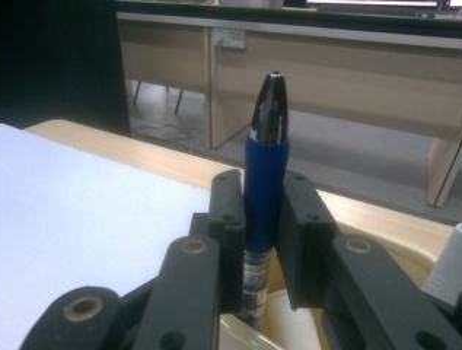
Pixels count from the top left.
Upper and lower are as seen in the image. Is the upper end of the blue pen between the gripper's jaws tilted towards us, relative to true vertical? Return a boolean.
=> False
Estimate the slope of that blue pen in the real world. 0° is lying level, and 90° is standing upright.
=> 80 deg.
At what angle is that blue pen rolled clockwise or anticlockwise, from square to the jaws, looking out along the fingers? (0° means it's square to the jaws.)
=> 2 deg clockwise.
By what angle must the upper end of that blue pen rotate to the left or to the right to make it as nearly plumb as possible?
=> 0 deg.
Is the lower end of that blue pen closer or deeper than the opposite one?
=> Deeper.
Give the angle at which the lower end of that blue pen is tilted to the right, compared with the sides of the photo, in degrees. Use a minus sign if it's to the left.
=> -5
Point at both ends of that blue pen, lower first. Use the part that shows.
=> 251,328 and 276,72
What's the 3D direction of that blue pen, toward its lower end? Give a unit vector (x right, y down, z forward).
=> [-0.05, 0.93, 0.37]
